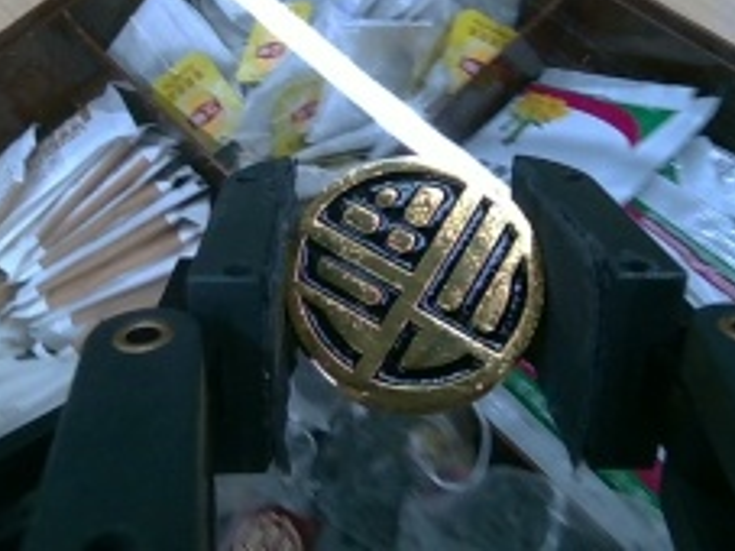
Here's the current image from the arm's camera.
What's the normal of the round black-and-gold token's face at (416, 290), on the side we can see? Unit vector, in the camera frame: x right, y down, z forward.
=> [-0.05, -0.34, -0.94]
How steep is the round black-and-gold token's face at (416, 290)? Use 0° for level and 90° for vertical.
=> 2°
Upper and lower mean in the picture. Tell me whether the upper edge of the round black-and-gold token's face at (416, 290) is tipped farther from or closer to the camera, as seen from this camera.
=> farther
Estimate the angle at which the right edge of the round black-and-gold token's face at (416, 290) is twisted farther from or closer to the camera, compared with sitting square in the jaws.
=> closer by 5°
